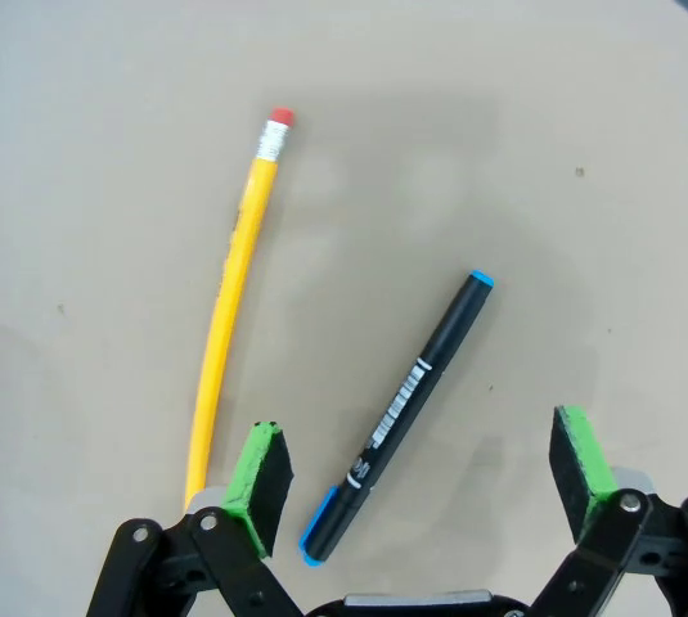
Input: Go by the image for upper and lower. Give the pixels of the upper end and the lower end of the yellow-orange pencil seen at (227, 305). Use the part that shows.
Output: (285, 108) and (191, 508)
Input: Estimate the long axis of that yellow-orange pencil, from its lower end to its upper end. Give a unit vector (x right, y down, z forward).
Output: (0.29, -0.93, -0.22)
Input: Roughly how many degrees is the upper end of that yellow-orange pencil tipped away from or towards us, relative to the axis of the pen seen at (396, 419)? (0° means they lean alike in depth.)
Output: 1 degree away
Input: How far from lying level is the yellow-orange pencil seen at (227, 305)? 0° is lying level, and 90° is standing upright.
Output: 0 degrees
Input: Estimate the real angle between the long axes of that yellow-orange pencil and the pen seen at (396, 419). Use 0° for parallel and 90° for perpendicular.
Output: 12 degrees
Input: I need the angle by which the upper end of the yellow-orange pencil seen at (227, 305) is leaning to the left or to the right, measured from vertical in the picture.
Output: 13 degrees right
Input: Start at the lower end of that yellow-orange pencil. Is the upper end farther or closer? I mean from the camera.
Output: Closer
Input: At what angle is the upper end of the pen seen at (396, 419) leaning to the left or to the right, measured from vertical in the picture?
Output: 32 degrees right
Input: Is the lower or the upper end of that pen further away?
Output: Lower
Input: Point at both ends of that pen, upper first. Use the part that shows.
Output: (485, 274) and (305, 561)
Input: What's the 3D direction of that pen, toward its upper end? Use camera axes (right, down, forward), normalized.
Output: (0.48, -0.85, -0.19)
